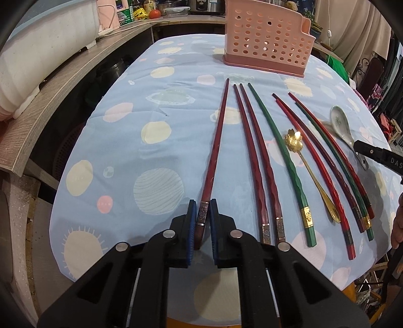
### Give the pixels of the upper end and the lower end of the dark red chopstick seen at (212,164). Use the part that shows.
(227,78) and (195,249)

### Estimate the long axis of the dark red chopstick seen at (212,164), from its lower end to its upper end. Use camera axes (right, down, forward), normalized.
(0.20, -0.85, 0.48)

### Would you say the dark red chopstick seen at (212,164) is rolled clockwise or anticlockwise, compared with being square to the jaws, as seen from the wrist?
clockwise

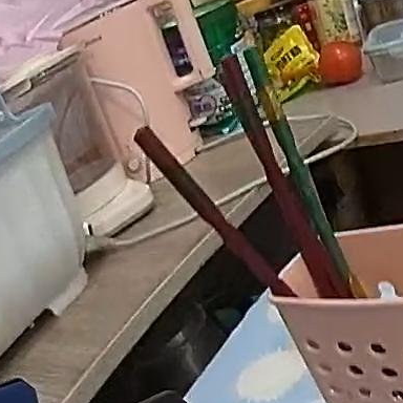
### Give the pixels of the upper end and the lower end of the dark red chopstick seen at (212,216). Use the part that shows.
(137,129) and (292,300)

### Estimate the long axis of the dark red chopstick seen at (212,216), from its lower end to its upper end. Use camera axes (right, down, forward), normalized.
(-0.67, -0.70, -0.26)

